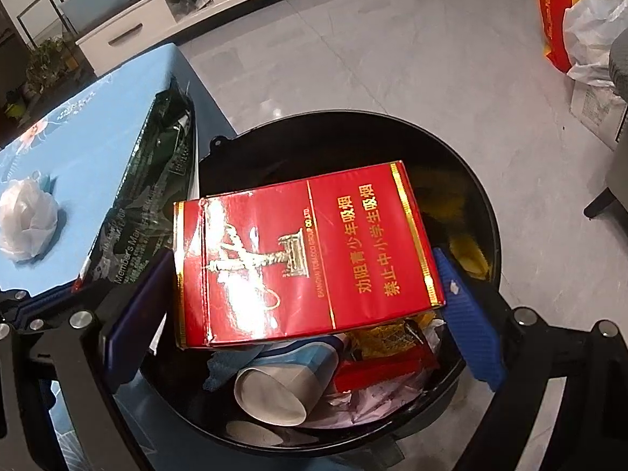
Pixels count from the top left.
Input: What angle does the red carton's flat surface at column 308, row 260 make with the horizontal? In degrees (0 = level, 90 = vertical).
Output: 14°
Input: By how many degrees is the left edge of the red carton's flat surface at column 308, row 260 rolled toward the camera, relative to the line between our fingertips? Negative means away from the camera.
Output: -7
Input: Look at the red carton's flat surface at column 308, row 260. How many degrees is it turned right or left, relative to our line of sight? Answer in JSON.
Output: {"direction": "left", "degrees": 7}
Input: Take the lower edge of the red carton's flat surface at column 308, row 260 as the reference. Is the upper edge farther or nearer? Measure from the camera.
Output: farther
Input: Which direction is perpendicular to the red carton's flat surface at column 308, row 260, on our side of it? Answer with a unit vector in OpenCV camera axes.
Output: [-0.10, -0.35, -0.93]
